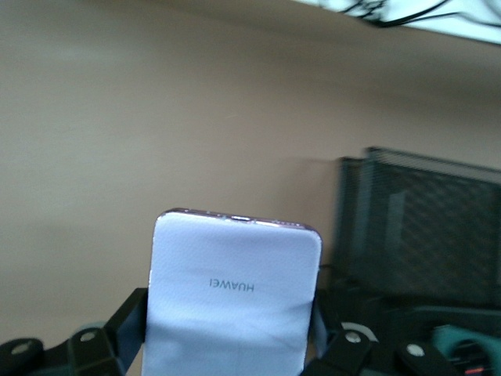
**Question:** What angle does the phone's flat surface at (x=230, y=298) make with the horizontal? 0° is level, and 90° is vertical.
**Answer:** 11 deg

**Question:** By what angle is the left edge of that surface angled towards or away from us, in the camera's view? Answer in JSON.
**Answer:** {"direction": "away", "degrees": 5}

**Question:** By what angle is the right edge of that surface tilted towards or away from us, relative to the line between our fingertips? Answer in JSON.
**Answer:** {"direction": "towards", "degrees": 1}

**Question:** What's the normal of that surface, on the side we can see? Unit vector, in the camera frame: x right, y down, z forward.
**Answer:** x=-0.02, y=0.03, z=-1.00

